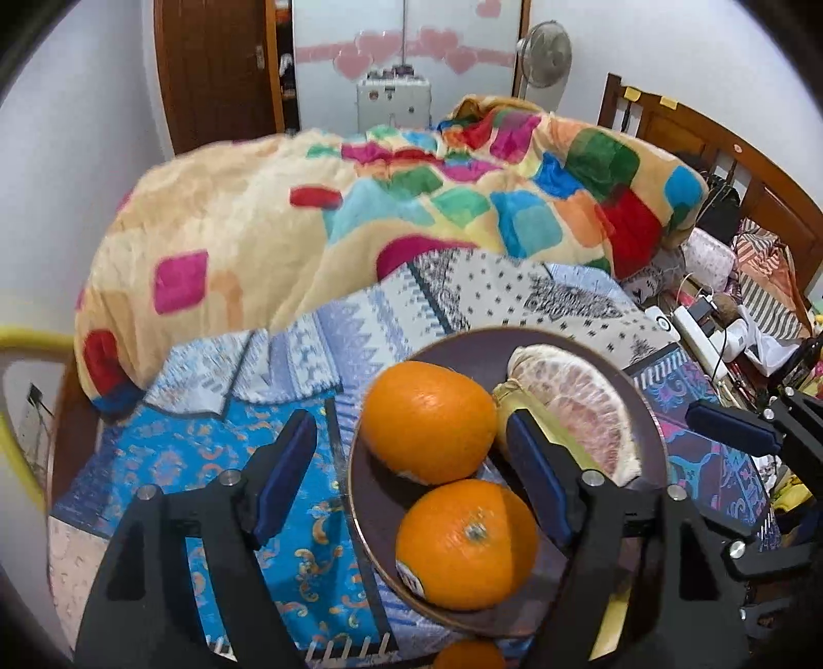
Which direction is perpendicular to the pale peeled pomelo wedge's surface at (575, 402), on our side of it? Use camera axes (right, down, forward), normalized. [-0.35, -0.44, -0.83]
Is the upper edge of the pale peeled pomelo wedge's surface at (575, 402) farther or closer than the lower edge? farther
